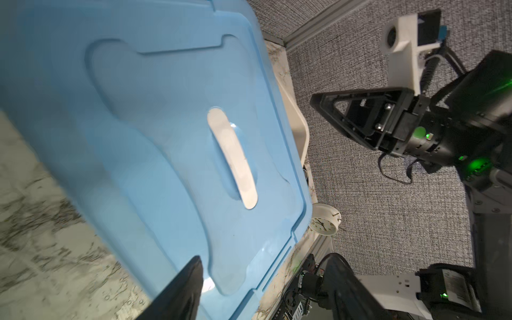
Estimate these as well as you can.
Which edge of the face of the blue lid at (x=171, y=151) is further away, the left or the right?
right
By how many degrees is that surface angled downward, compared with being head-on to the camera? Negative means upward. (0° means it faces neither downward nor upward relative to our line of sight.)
-6
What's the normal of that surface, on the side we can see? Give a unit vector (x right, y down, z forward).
x=0.72, y=-0.07, z=-0.70
